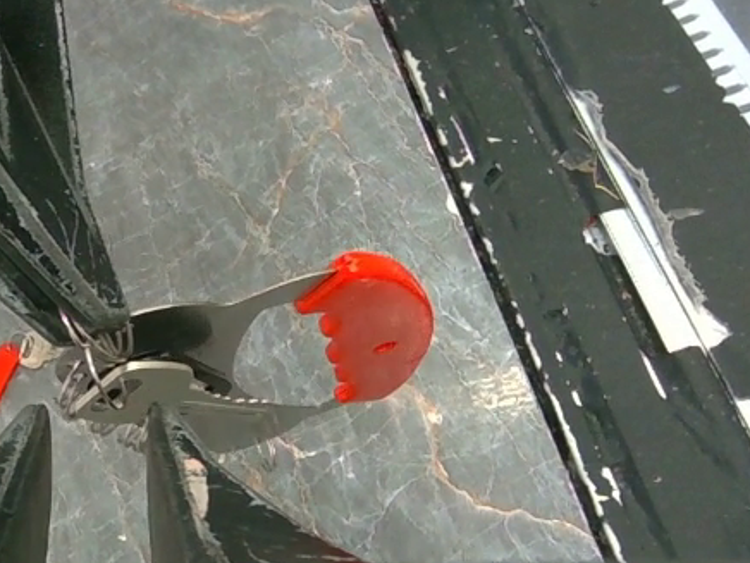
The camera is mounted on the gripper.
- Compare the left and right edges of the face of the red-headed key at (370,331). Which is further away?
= right
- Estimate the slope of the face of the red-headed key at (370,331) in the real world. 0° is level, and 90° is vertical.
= 83°
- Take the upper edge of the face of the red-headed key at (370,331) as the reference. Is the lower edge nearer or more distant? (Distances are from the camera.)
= more distant
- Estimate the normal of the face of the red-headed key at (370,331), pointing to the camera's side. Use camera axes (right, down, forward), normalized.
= [0.29, 0.80, -0.52]
